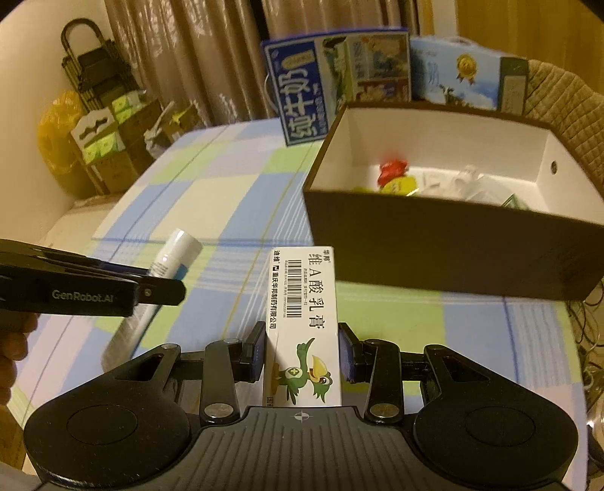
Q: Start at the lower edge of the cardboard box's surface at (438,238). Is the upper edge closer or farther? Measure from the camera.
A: Closer
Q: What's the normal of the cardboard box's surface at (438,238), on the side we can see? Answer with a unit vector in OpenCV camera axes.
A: [-0.28, 0.72, -0.63]
